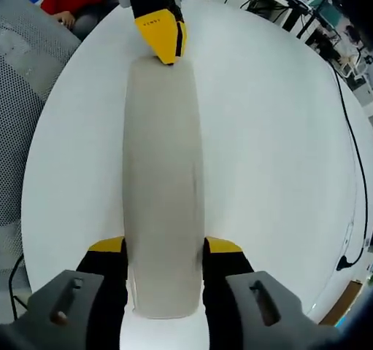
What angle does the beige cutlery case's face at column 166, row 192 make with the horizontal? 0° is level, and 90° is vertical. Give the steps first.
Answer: Normal (right, down, forward): [0.15, -0.07, -0.99]
Up: [0.11, -0.07, -0.99]
Result: 2 degrees
